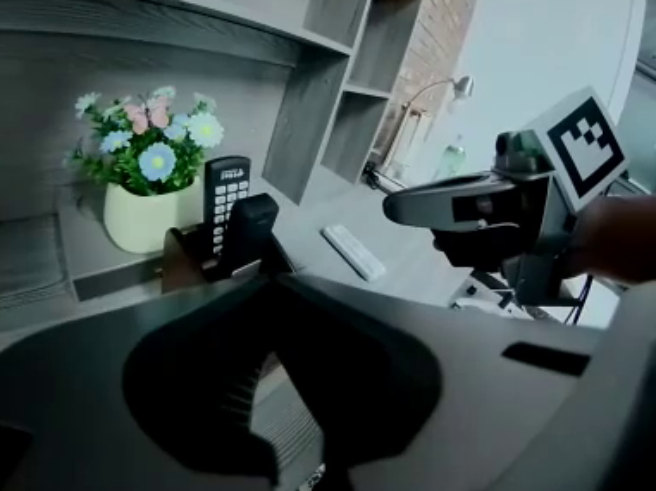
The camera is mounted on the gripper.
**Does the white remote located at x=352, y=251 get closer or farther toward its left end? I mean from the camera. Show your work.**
Ends: left x=326, y=224; right x=379, y=278
Axis, right to left (right, down, forward): (-0.66, -0.70, 0.28)
Result: Farther

